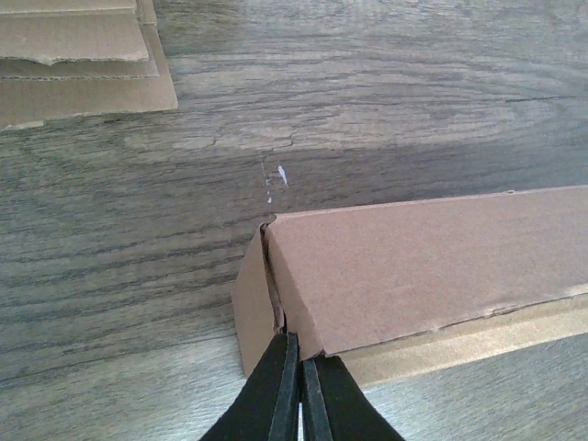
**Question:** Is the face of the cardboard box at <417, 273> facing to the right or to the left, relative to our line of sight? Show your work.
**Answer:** Normal (right, down, forward): x=0.12, y=-0.74, z=-0.66
Result: right

